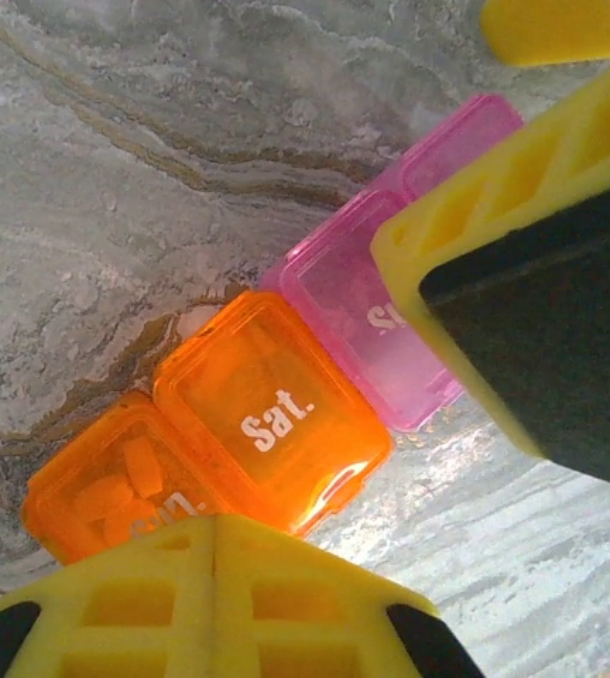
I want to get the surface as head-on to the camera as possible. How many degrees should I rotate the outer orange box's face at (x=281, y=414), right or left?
Turn it left by 16 deg
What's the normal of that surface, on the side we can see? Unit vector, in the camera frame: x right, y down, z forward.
x=0.31, y=0.01, z=-0.95
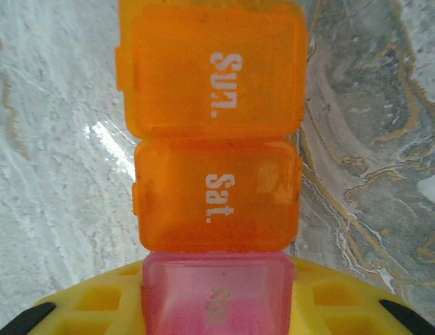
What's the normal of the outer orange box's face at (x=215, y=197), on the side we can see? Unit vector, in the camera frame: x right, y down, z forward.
x=-0.01, y=0.16, z=-0.99
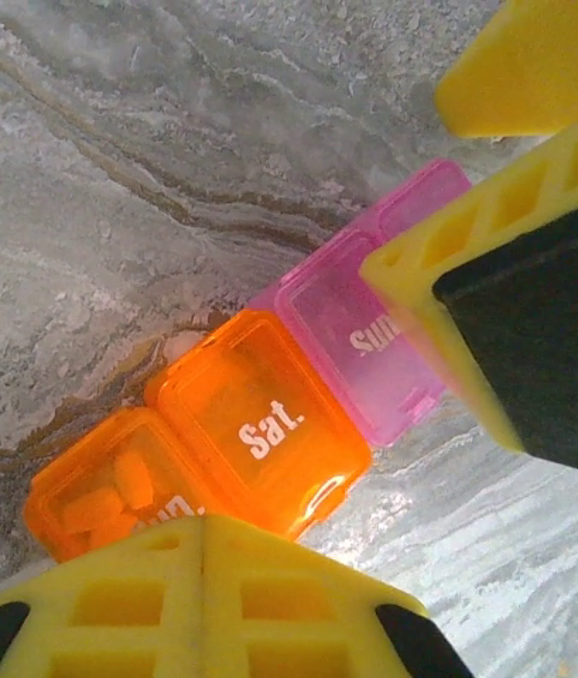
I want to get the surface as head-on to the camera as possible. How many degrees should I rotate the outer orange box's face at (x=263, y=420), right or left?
Turn it left by 23 deg
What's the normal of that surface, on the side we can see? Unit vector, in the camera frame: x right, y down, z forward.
x=0.43, y=-0.11, z=-0.90
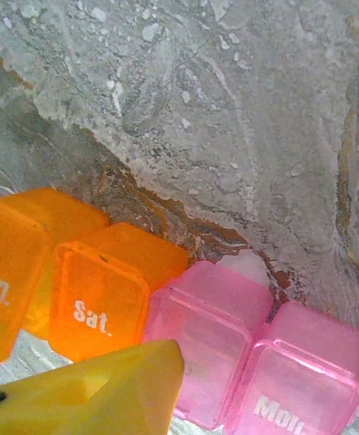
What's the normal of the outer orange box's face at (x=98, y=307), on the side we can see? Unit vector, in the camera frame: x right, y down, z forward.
x=-0.50, y=0.24, z=-0.83
